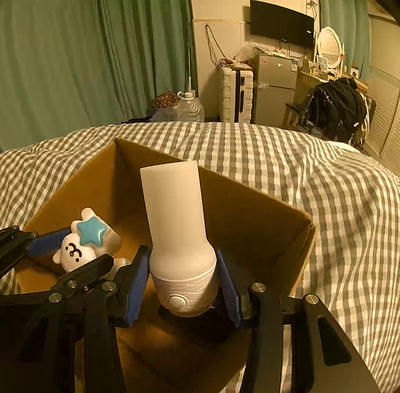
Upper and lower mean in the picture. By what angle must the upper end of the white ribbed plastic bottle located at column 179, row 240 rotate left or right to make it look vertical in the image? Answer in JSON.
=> {"turn": "right", "degrees": 8}
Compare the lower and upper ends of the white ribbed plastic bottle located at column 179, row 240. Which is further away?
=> lower
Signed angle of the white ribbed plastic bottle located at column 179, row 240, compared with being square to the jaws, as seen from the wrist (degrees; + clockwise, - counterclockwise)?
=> -8
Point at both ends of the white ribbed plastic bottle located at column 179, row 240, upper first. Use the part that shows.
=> column 169, row 163 and column 191, row 317
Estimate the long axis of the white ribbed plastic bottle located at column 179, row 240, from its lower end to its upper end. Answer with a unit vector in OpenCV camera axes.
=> x=-0.12, y=-0.99, z=-0.10
